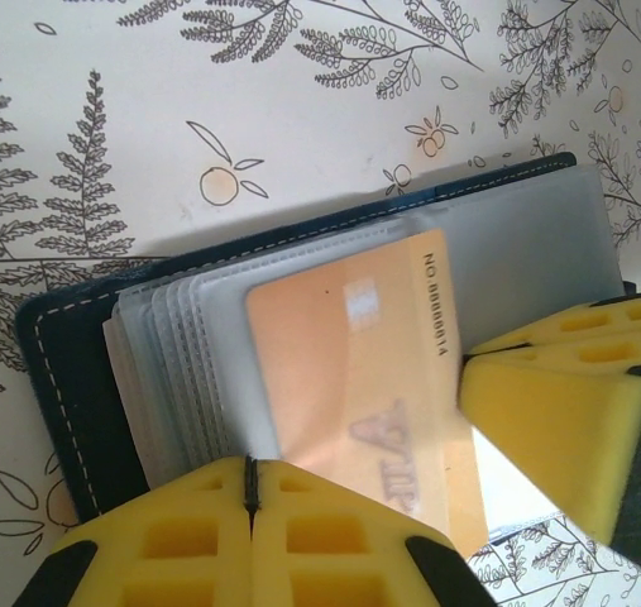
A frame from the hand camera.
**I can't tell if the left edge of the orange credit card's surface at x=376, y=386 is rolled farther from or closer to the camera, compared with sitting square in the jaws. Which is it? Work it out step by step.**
Normal (right, down, forward): x=0.57, y=0.07, z=-0.82
Line between the fingertips: x=0.99, y=-0.02, z=0.15
Result: closer to the camera

